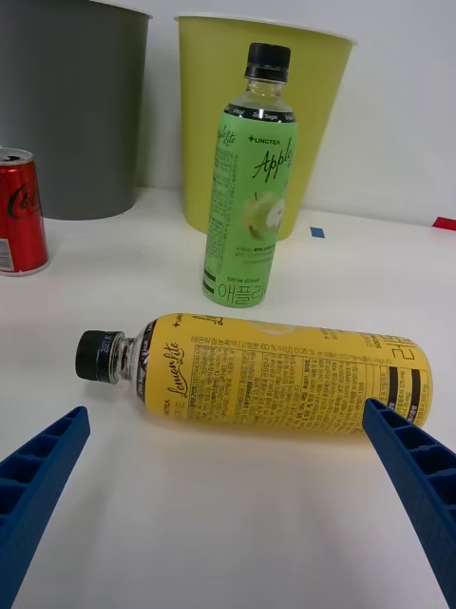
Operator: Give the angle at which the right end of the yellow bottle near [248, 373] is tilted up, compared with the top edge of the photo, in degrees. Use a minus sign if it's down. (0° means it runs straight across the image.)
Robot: -3
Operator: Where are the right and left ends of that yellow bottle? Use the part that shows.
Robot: [431, 384] and [75, 362]
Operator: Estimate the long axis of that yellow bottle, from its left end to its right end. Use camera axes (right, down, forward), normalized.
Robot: (1.00, 0.06, 0.01)
